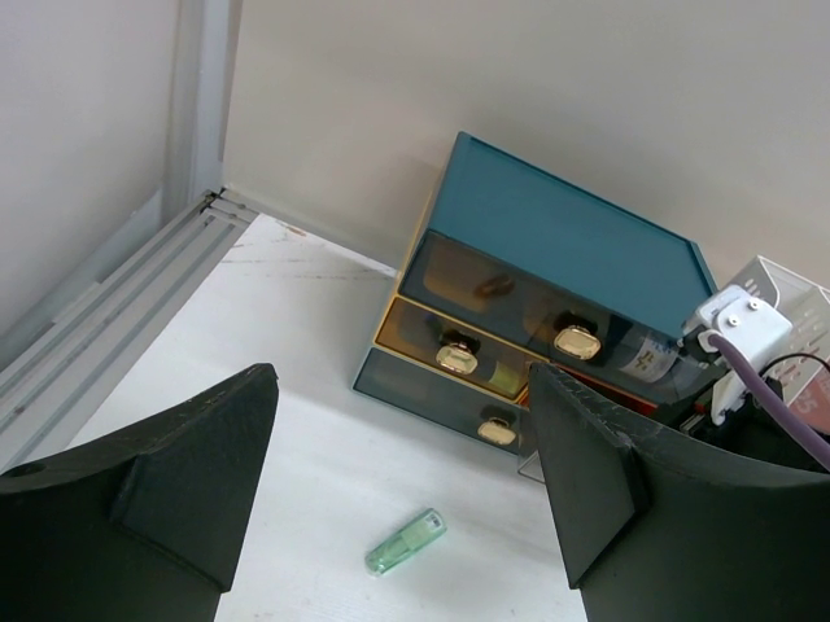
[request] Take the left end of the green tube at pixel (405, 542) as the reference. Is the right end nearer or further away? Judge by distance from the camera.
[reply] further away
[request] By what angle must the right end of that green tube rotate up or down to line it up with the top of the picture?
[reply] turn it 35° down
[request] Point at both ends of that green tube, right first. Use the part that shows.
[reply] (441, 517) and (368, 569)
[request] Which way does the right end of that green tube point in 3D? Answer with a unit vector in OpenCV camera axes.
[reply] [0.75, -0.27, 0.60]
